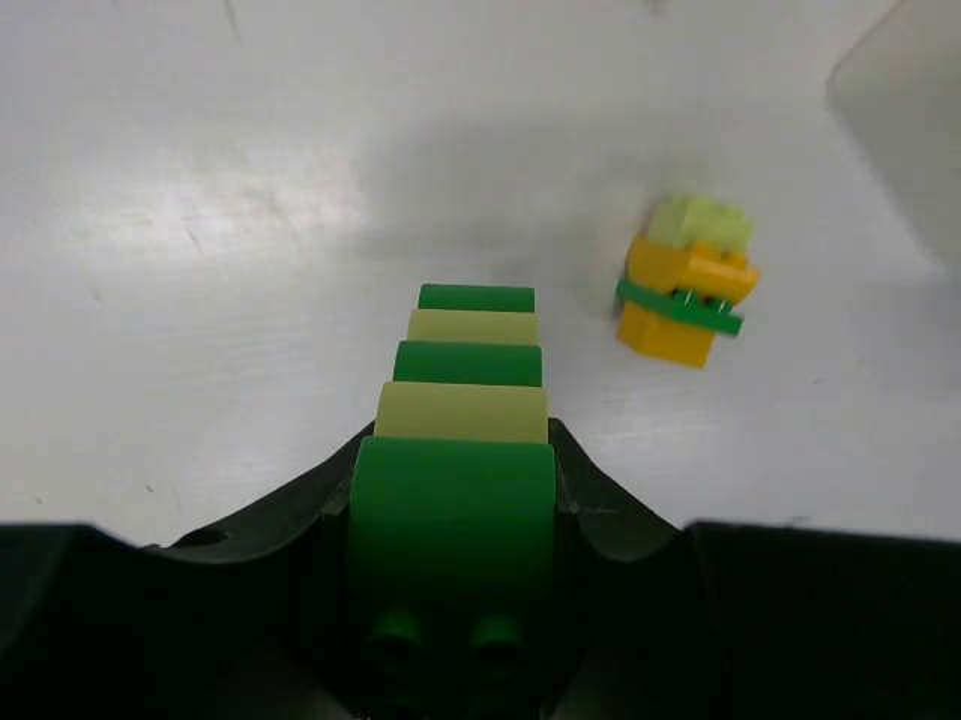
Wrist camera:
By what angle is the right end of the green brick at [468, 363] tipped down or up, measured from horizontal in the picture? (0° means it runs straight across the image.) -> down by 3 degrees
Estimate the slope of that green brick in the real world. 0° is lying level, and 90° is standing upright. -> 5 degrees
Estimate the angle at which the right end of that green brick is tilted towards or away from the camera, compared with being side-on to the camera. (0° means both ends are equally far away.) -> away from the camera by 3 degrees
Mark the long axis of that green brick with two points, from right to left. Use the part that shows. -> [542, 367] and [393, 359]
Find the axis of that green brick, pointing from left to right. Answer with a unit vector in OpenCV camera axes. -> (1.00, 0.05, 0.07)
